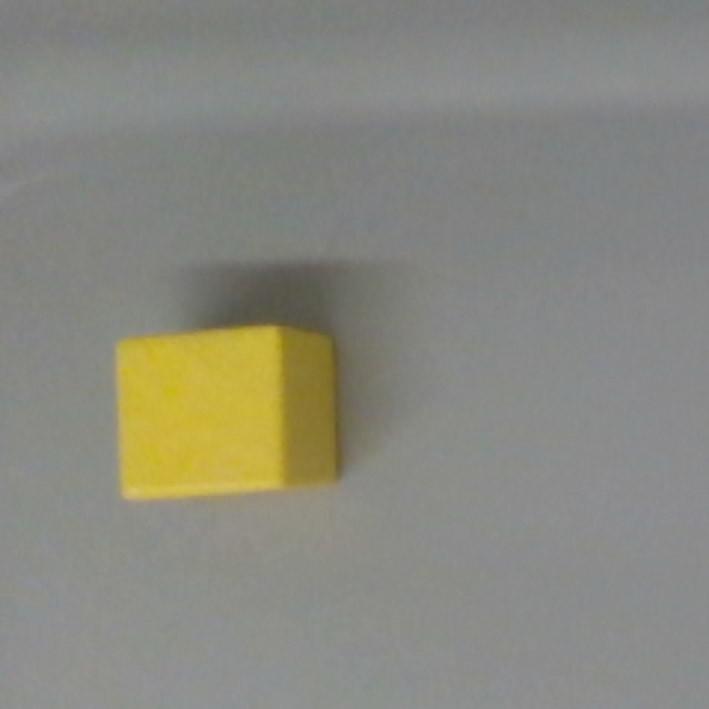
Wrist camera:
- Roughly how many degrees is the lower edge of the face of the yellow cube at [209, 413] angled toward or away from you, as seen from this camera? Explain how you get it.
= Normal (right, down, forward): x=-0.29, y=-0.12, z=-0.95
Result: toward by 6°
